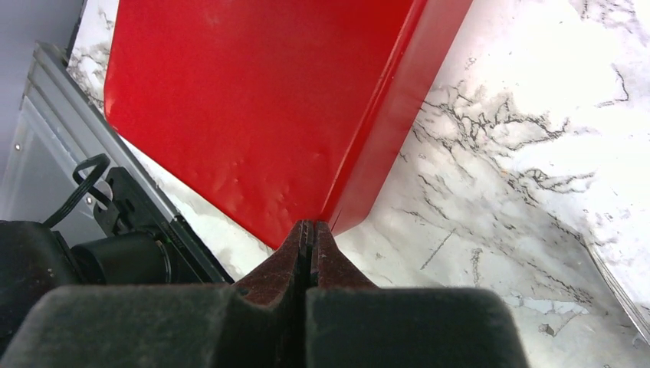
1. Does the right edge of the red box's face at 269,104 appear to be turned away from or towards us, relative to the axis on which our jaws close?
towards
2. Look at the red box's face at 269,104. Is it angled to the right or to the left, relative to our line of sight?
left
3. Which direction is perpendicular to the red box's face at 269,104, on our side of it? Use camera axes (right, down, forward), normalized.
(-0.46, 0.14, -0.88)
